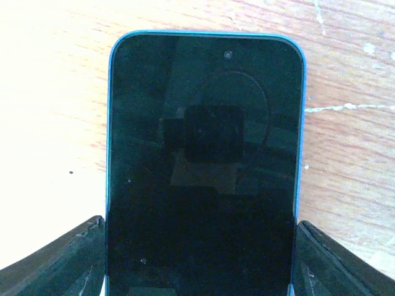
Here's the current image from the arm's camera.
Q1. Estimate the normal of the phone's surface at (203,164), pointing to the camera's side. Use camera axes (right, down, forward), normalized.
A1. [0.00, 0.04, -1.00]

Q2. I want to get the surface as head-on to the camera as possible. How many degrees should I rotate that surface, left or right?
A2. Turn it 2 degrees left.

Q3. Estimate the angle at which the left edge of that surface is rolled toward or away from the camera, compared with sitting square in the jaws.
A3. 1 degree toward the camera.

